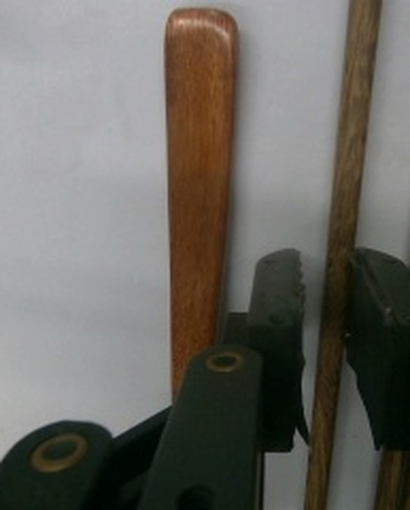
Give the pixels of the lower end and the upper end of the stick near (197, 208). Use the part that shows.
(193, 393) and (202, 8)
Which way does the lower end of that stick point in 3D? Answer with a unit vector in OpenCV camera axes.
[-0.03, 0.98, 0.17]
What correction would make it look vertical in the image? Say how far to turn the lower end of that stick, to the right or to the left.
turn it right by 1°
